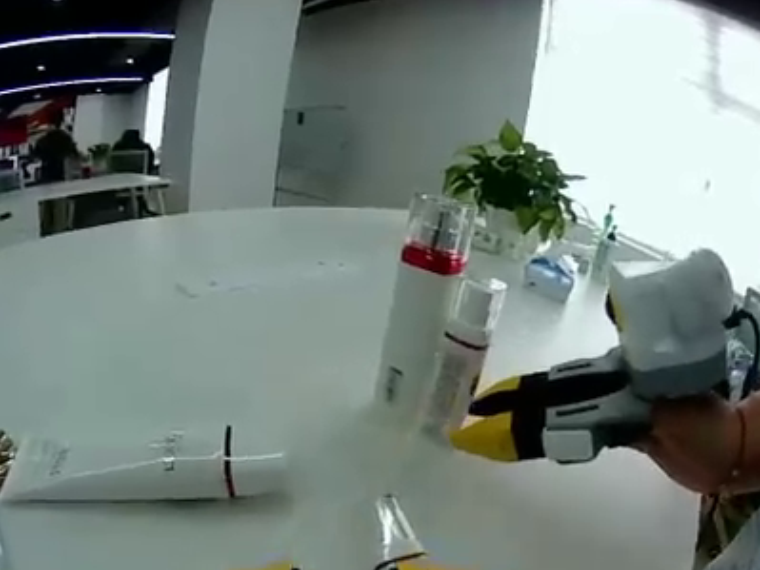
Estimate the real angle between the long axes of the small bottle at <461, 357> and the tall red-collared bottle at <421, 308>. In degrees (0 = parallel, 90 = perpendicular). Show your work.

Ends: lower <436, 439>; upper <481, 274>
Axis, upper to lower (right, down, forward): x=-0.16, y=0.96, z=0.25
Other ends: upper <448, 199>; lower <390, 416>
Other axis, lower to upper: x=0.22, y=-0.95, z=-0.23
Result: 4°

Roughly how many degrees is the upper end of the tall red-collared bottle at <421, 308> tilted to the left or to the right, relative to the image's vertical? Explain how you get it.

Ends: upper <448, 199>; lower <390, 416>
Result: To the right by 15°

